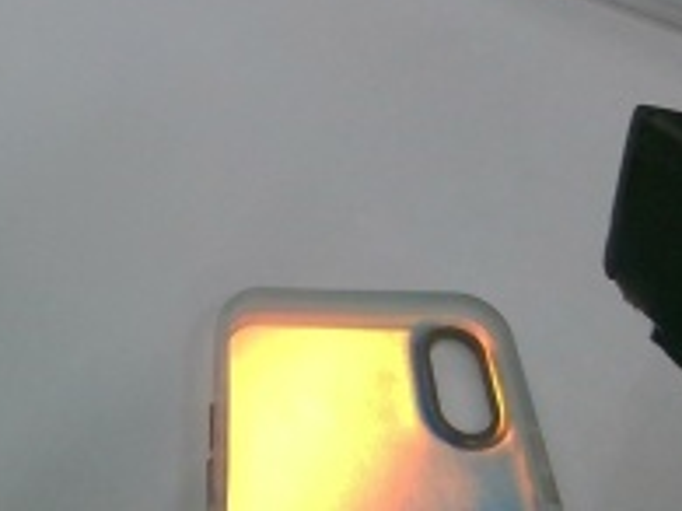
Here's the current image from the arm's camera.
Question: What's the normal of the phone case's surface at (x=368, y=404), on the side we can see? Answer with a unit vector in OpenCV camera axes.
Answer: [0.15, -0.61, -0.78]

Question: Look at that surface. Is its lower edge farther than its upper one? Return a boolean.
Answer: False

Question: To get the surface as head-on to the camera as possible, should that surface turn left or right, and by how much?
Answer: Turn it left by 12°

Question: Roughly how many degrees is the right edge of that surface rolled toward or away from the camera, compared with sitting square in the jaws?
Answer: 0°

